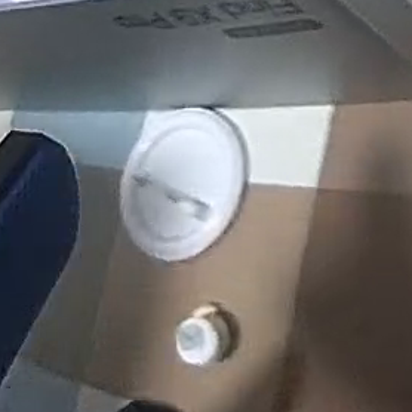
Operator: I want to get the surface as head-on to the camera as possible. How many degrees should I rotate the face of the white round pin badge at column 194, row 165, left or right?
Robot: Turn it right by 41 degrees.
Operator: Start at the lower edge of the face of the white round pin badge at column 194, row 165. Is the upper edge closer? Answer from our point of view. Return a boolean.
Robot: False
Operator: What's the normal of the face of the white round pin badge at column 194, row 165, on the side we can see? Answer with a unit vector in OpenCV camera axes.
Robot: x=-0.62, y=-0.28, z=-0.73
